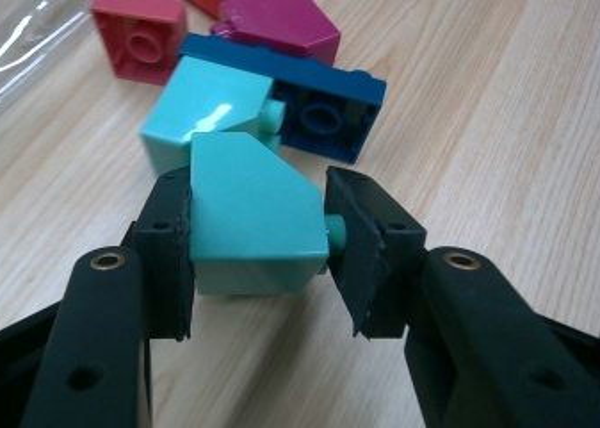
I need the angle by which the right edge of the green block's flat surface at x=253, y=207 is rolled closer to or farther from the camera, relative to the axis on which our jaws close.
closer by 2 degrees

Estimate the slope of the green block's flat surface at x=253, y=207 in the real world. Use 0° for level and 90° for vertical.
3 degrees

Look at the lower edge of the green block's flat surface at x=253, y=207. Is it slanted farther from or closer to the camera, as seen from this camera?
closer

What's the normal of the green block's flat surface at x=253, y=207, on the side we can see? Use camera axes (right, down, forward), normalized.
x=0.11, y=-0.47, z=-0.88

